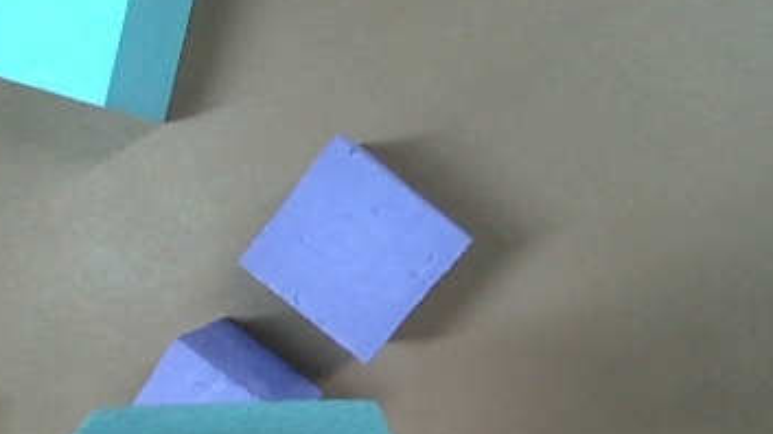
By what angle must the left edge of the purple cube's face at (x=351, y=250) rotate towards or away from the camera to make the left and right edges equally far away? turn it 7° towards the camera
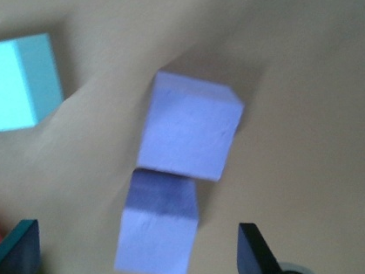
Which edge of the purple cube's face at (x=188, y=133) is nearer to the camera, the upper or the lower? upper
